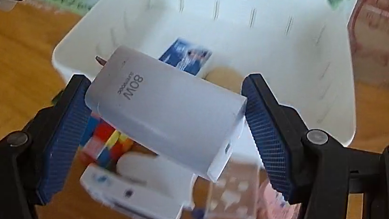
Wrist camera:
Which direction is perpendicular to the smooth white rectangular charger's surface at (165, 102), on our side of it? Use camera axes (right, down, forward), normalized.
x=-0.11, y=-0.34, z=-0.93

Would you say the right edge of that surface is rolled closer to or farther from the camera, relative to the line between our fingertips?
closer

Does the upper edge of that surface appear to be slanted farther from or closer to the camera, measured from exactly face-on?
farther

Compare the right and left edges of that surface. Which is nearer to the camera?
right

